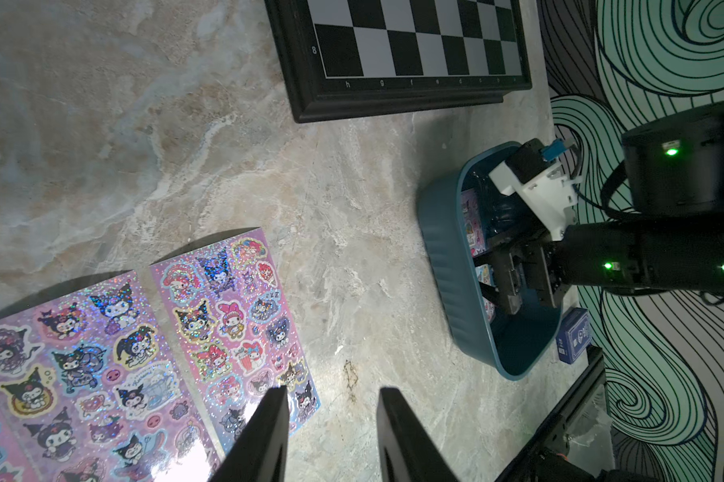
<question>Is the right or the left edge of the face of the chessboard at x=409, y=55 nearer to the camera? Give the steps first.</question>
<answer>Normal (right, down, forward): x=0.57, y=-0.03, z=-0.82
Result: The left edge.</answer>
